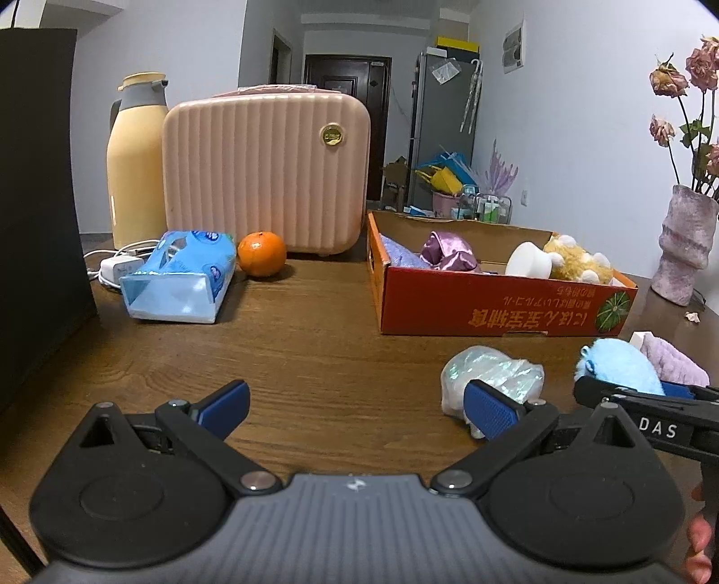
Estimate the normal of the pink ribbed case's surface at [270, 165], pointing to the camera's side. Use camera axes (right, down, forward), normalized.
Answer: (0.00, 0.44, -0.90)
